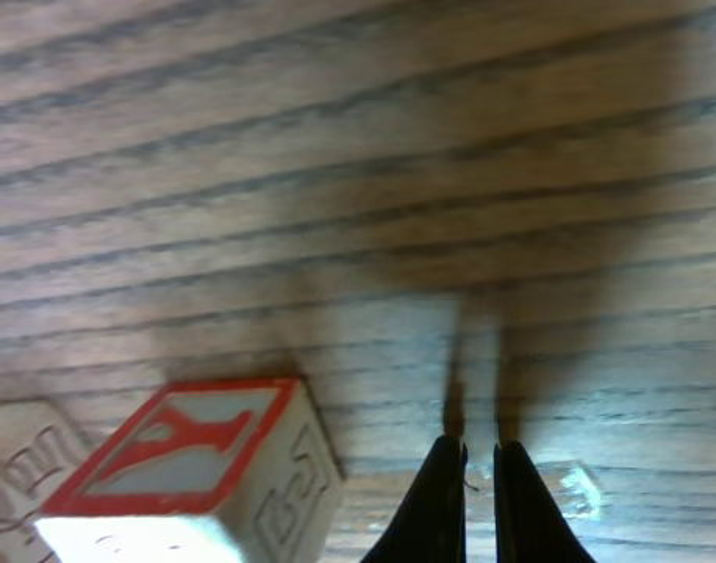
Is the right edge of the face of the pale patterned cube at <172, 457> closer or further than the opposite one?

closer

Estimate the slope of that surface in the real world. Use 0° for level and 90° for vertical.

88 deg

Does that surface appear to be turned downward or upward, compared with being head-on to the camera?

up

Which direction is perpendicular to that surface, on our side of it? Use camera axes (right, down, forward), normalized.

[-0.24, -0.86, -0.44]

